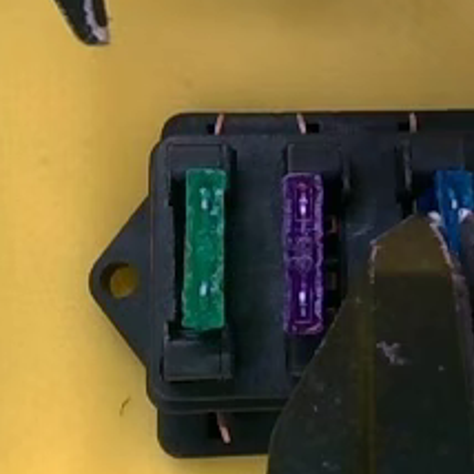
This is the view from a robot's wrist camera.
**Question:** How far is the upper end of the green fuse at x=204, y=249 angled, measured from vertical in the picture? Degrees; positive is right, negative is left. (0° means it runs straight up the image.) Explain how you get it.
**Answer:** Ends: upper x=207, y=169; lower x=201, y=331
Result: 2

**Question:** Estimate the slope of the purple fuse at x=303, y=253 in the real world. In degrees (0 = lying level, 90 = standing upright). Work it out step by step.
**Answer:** Ends: upper x=304, y=173; lower x=303, y=333
Axis, lower to upper (right, down, forward): (0.01, -1.00, 0.08)
Up: (-0.05, -0.13, -0.99)
Result: 3 degrees.

